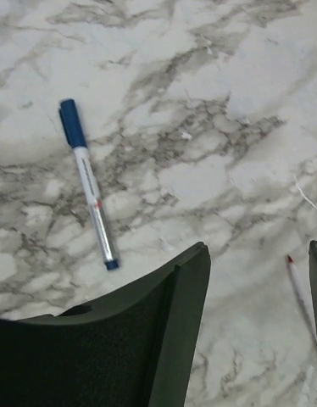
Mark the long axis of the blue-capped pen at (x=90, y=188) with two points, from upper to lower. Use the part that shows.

(x=65, y=100) and (x=113, y=269)

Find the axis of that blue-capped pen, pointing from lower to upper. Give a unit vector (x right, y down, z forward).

[-0.27, -0.94, 0.20]

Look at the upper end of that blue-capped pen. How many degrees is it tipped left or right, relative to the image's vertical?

16° left

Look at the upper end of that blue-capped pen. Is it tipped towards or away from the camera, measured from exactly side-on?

away

